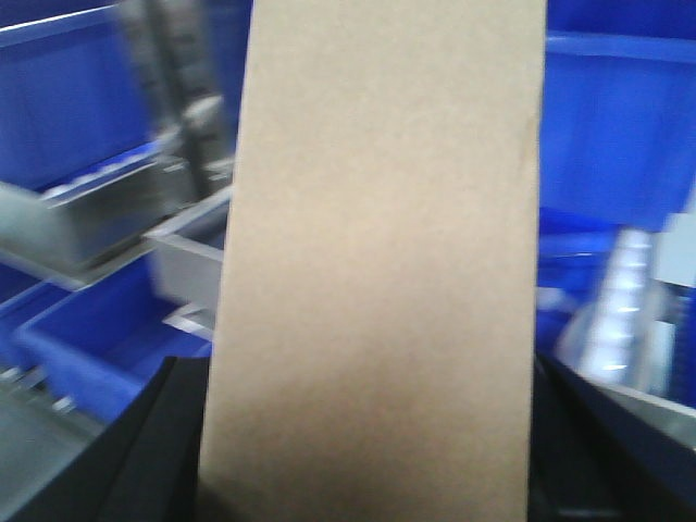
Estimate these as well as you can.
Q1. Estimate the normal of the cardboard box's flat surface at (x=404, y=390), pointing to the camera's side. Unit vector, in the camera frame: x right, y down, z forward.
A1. x=-0.01, y=-0.04, z=-1.00

